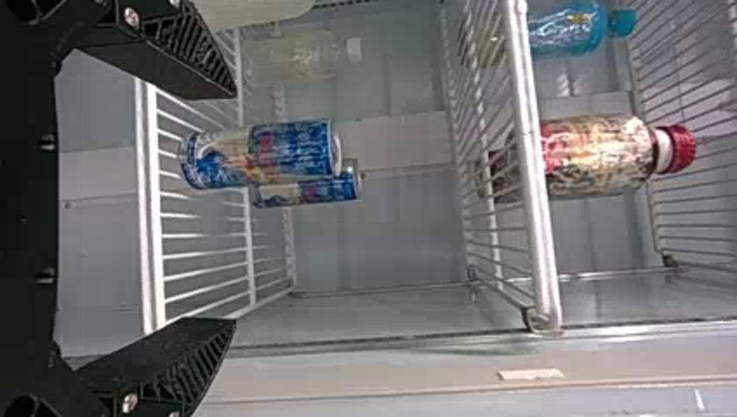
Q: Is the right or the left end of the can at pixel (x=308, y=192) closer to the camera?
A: Right.
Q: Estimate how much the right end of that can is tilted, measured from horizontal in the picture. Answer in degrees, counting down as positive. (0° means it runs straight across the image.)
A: -8
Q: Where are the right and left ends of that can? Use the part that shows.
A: (x=362, y=185) and (x=252, y=200)
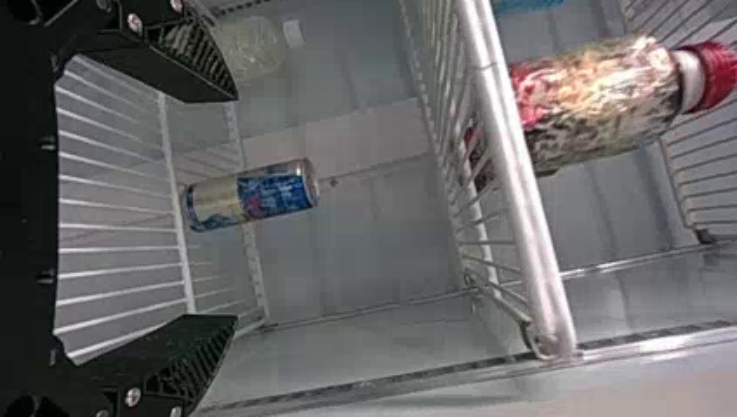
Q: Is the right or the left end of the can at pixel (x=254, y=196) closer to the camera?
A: Right.
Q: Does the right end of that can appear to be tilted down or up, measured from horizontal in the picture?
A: Up.
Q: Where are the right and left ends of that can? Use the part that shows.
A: (x=316, y=181) and (x=185, y=214)
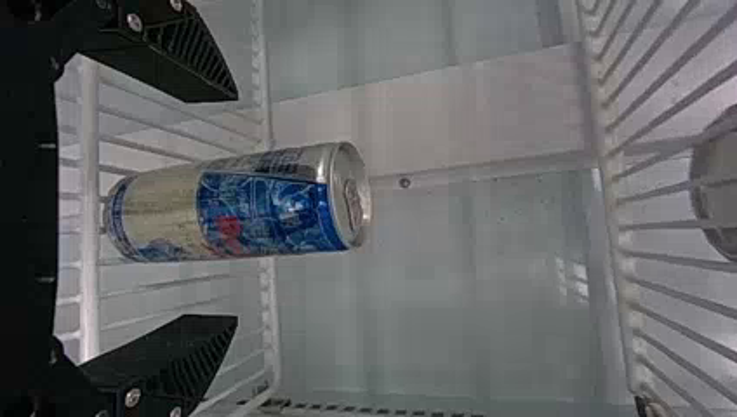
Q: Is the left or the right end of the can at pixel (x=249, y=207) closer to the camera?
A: Right.
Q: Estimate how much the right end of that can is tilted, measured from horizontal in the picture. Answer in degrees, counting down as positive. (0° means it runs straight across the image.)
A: -7
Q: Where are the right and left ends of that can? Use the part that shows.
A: (x=369, y=192) and (x=104, y=226)
